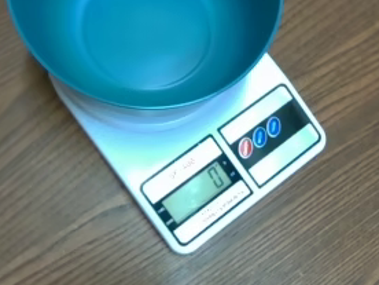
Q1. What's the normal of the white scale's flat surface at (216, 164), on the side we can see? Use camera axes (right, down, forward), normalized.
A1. [0.16, -0.16, -0.97]

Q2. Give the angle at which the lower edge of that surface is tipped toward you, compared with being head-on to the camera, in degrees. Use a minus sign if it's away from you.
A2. 7

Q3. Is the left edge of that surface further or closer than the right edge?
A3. Closer.

